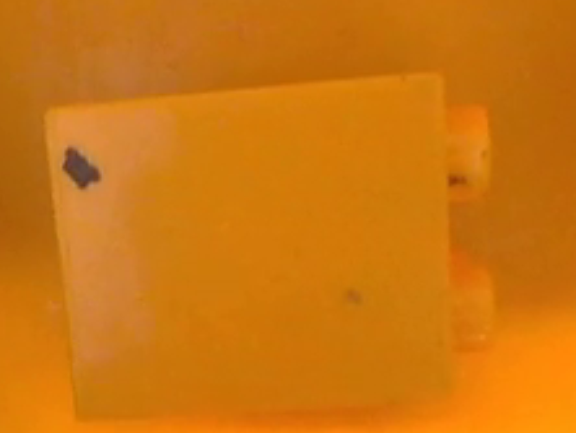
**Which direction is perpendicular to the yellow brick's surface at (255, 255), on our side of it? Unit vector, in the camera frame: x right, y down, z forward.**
x=-0.01, y=0.06, z=-1.00

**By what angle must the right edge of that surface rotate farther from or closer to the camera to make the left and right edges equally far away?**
Turn it 2° farther from the camera.

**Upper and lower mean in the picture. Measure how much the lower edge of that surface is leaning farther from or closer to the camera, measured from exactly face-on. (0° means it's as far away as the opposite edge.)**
5° farther.

